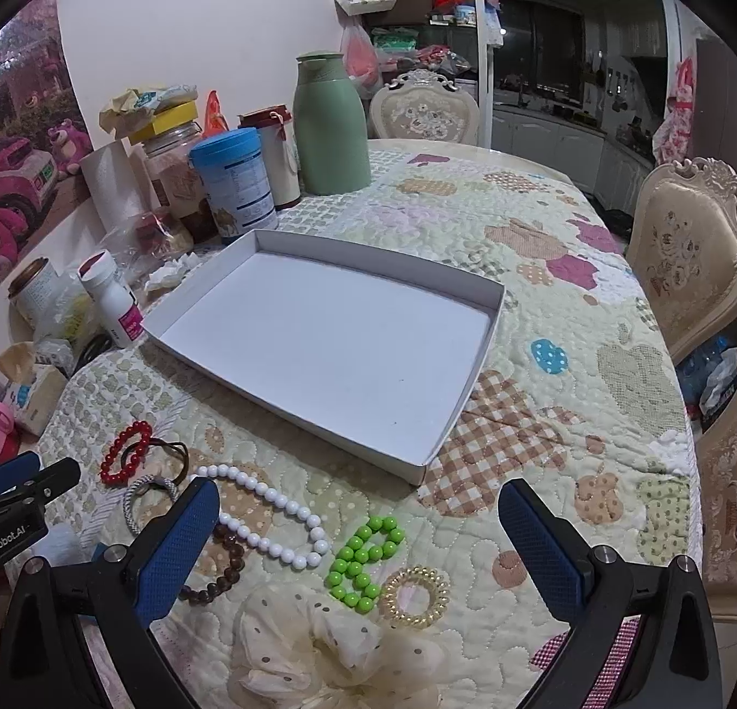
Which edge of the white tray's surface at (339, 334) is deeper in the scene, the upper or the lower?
upper
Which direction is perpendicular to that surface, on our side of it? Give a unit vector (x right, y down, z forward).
(-0.07, -0.66, -0.75)
